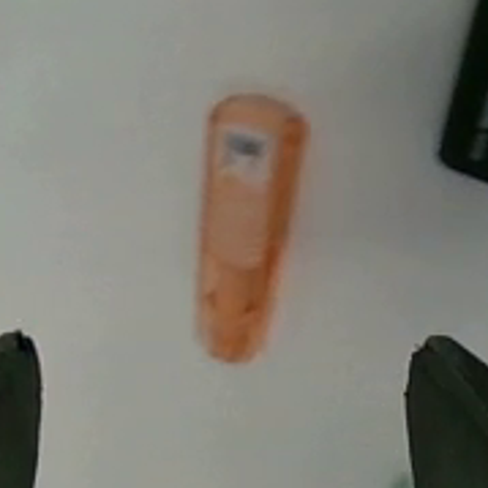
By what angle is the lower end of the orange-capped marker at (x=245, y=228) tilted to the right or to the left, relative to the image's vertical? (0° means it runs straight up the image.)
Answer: 7° left
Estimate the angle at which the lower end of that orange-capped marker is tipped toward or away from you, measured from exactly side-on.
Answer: 30° away
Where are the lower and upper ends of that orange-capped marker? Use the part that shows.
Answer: (x=229, y=361) and (x=262, y=96)
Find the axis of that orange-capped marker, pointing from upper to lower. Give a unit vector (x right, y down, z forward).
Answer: [-0.11, 0.86, 0.50]
